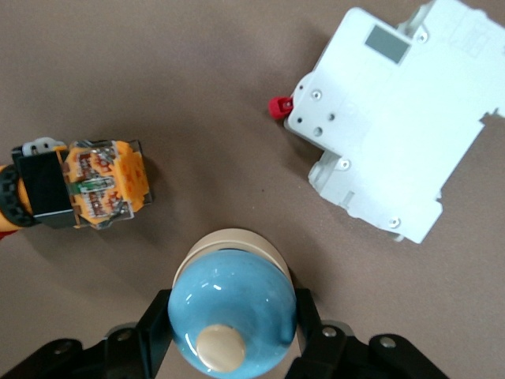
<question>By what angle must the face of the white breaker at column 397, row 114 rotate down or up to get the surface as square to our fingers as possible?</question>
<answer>Turn it up by 4°.</answer>
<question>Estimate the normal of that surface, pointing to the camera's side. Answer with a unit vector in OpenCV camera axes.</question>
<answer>x=-0.06, y=0.18, z=-0.98</answer>
